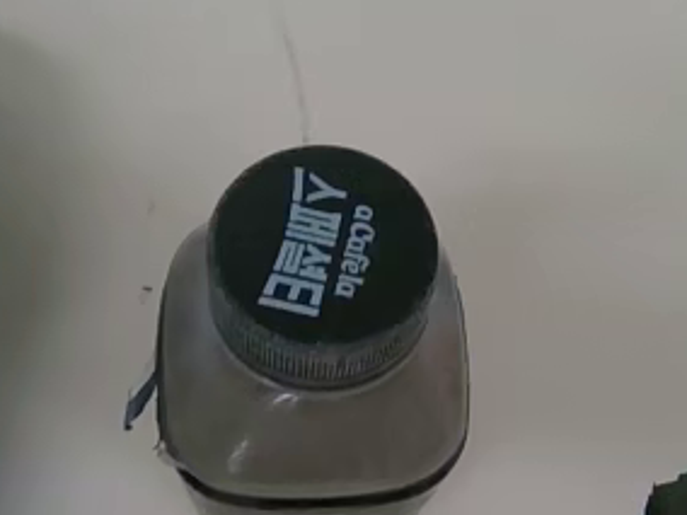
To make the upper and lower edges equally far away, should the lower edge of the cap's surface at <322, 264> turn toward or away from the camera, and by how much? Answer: Turn it 27° away from the camera.
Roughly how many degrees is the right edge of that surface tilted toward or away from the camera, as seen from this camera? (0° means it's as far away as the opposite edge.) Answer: 2° away.
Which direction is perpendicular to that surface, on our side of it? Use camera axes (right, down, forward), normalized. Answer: (0.06, -0.46, -0.89)
